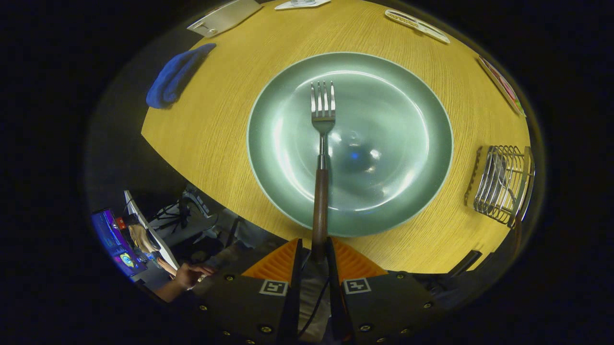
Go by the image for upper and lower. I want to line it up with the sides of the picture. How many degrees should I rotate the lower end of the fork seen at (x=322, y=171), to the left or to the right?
Turn it 2° to the right
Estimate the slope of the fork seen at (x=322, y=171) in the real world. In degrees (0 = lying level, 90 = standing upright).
15°
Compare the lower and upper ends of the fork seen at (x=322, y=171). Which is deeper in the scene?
The upper end
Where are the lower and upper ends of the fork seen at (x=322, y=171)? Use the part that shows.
(x=317, y=262) and (x=323, y=81)
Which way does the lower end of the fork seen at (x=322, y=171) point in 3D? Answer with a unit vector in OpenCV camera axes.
(-0.04, 0.99, -0.16)
